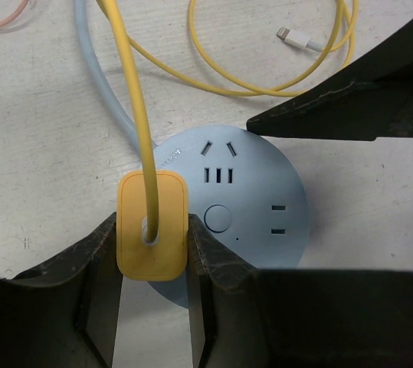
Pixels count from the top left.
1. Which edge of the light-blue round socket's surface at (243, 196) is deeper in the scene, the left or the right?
Right
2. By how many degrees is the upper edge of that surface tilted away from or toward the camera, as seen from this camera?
1 degree away
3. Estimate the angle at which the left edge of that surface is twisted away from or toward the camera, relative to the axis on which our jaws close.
2 degrees toward
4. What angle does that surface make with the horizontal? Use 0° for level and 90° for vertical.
3 degrees
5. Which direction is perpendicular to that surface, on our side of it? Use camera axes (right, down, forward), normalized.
[0.15, -0.06, -0.99]
